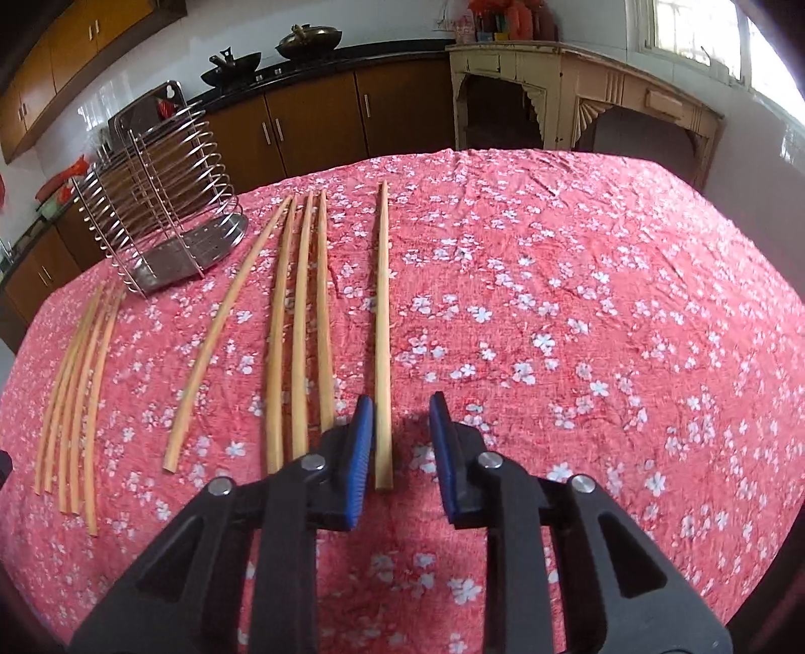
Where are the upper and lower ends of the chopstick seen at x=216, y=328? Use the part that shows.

x=289, y=196 and x=168, y=471

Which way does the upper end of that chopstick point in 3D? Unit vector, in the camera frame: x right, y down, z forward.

[0.01, -0.77, 0.64]

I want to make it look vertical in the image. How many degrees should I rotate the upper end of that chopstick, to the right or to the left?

Turn it to the left by 24°.

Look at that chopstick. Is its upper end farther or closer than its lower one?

Farther.

